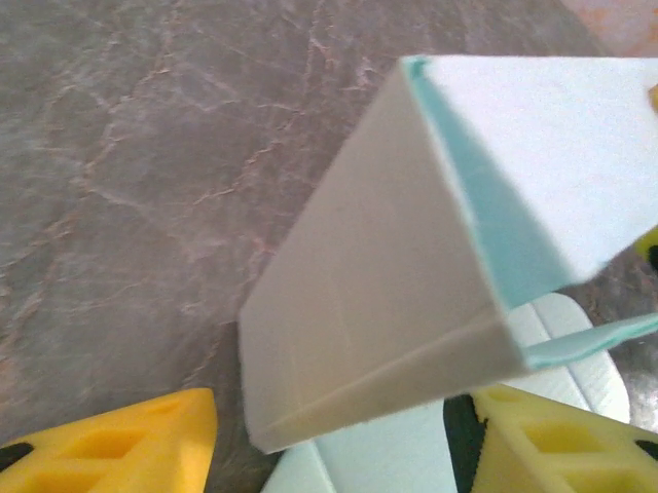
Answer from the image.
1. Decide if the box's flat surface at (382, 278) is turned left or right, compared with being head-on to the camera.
Left.
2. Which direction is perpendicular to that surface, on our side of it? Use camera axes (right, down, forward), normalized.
x=-0.85, y=0.03, z=-0.53
